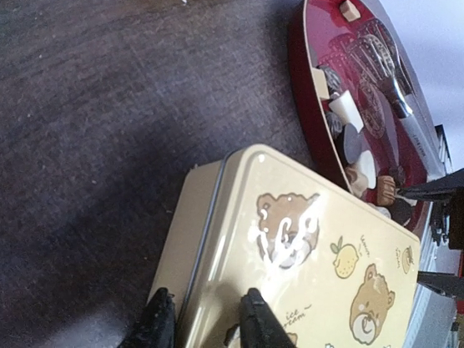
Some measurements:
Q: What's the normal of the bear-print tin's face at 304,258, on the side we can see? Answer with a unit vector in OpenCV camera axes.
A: [0.55, -0.10, -0.83]
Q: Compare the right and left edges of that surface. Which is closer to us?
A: the left edge
